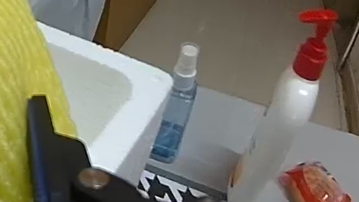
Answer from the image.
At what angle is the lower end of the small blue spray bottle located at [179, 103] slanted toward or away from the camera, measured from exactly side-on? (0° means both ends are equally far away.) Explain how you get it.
Ends: lower [162, 162]; upper [192, 43]
Axis, upper to lower (right, down, forward): [-0.19, 0.81, 0.56]
Result: 35° away from the camera.

